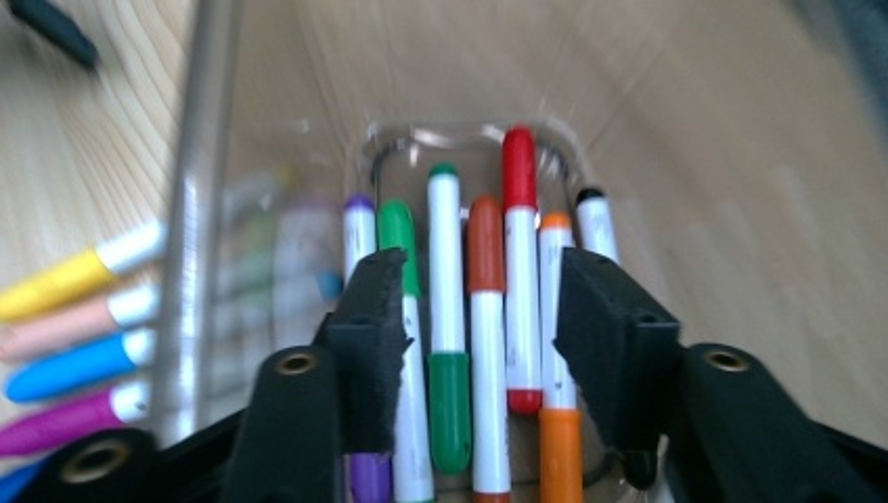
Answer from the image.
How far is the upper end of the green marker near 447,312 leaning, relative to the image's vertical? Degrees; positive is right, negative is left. -2
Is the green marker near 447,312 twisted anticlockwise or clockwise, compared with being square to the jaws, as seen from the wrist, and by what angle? 2° anticlockwise
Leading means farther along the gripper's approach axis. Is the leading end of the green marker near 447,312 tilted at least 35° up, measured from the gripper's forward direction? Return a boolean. true
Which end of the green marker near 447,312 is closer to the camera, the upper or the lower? lower
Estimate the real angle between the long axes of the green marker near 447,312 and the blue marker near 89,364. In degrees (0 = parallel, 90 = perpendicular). 71°
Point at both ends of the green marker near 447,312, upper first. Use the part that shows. 443,164 and 451,472
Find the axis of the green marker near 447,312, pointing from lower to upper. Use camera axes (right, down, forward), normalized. (-0.03, -0.96, 0.28)
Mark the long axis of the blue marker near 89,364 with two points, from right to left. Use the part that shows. 157,342 and 6,391
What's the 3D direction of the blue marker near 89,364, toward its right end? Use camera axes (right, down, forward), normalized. (0.93, -0.31, 0.18)
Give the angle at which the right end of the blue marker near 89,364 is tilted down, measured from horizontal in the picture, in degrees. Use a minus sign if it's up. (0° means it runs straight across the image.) -18
